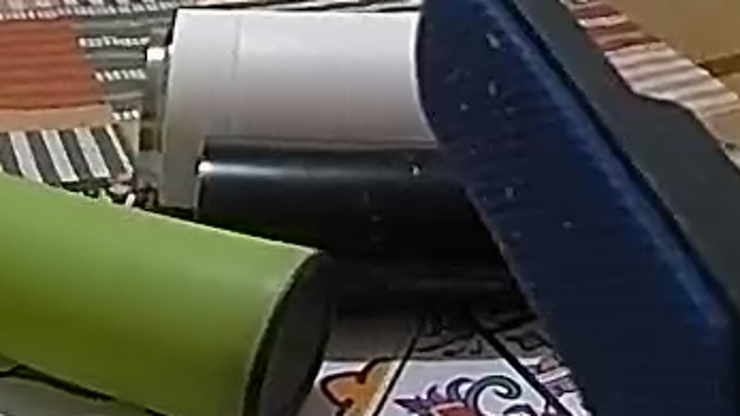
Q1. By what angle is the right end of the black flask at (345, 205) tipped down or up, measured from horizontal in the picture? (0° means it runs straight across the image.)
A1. down by 9°

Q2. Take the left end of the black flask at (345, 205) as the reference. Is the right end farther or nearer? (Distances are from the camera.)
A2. farther

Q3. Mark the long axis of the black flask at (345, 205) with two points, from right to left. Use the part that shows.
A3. (500, 227) and (189, 177)

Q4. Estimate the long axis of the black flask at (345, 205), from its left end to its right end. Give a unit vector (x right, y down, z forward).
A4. (0.97, 0.19, 0.16)

